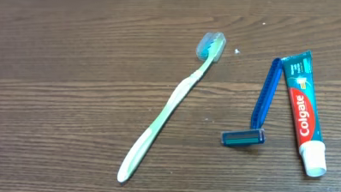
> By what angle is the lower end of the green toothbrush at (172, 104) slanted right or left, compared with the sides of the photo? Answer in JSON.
{"direction": "left", "degrees": 36}
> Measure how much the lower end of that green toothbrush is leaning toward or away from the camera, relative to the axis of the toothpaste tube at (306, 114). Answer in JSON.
{"direction": "away", "degrees": 15}
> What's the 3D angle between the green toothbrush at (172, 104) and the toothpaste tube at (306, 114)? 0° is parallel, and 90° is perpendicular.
24 degrees
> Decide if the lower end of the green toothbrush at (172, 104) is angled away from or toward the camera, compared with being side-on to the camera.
toward
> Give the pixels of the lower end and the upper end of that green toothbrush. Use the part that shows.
(116, 180) and (223, 34)
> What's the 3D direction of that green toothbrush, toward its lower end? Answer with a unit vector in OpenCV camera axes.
(-0.53, 0.74, -0.42)
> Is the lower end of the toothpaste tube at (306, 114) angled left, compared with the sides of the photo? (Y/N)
N
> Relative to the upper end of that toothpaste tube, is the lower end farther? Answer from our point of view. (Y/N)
N
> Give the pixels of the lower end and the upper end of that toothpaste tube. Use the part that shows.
(316, 176) and (295, 53)
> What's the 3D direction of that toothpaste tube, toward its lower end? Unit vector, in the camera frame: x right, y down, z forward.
(-0.17, 0.74, -0.65)
